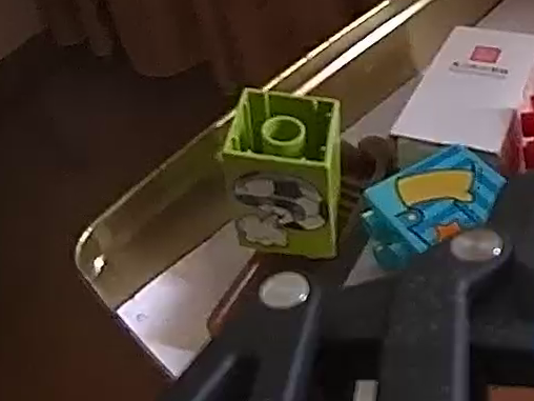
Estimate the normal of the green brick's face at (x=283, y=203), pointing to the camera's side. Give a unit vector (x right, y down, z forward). x=-0.17, y=0.67, z=-0.72
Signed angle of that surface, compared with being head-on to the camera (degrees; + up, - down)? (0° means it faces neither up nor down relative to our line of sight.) -43
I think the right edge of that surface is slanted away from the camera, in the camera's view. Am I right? nope
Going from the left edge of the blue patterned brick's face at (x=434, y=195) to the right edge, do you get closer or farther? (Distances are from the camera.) closer
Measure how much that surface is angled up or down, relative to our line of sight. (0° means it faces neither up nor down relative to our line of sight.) up by 44 deg
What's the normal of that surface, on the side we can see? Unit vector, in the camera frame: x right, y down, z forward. x=-0.27, y=-0.69, z=-0.67
